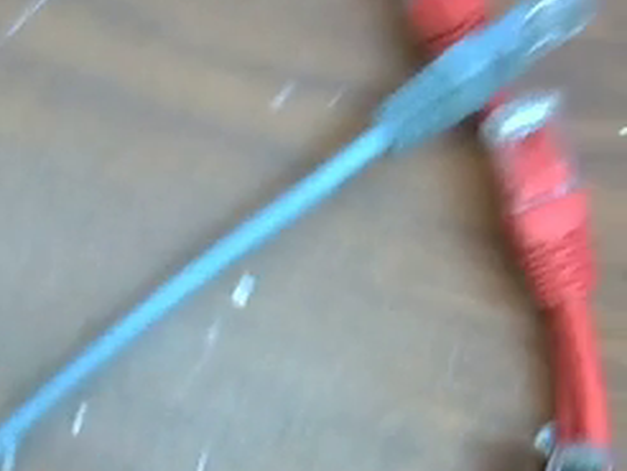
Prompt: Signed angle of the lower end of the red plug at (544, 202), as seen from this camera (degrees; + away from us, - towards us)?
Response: 4

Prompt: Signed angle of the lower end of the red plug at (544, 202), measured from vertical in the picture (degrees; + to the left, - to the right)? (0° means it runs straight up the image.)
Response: -17

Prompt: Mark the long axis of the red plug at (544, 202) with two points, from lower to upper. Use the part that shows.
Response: (574, 303) and (513, 99)

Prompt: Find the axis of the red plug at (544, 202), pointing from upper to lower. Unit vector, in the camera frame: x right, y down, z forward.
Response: [0.35, 0.94, 0.02]

